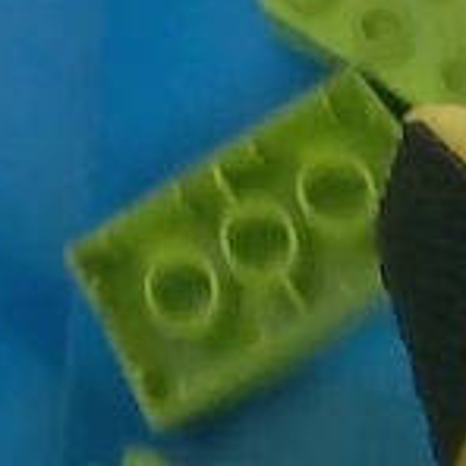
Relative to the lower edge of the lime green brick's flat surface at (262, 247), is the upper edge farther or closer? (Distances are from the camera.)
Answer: Farther
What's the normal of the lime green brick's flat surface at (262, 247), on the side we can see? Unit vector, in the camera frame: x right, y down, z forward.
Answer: x=-0.12, y=-0.20, z=-0.97
